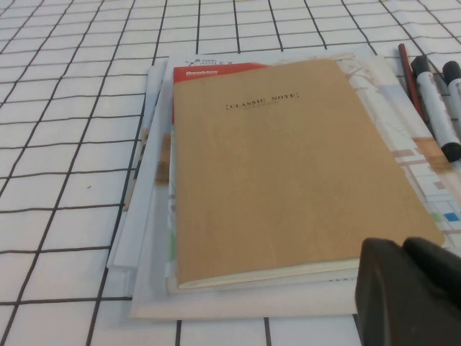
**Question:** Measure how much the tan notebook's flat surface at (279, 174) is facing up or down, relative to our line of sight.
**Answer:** 49° up.

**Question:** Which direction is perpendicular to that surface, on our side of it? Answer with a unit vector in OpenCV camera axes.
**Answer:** (-0.08, -0.75, -0.65)

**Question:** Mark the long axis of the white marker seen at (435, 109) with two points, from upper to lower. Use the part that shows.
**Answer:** (415, 57) and (456, 160)

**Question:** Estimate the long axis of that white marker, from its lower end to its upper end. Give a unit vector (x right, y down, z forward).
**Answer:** (0.13, -0.66, 0.74)

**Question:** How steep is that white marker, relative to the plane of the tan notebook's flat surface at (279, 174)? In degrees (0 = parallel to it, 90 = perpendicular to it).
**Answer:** 0°.

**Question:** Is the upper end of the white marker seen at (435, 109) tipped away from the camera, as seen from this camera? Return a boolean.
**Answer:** True

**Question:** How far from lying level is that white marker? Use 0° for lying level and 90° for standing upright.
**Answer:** 0°.

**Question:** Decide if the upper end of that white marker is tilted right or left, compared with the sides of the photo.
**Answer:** Left.

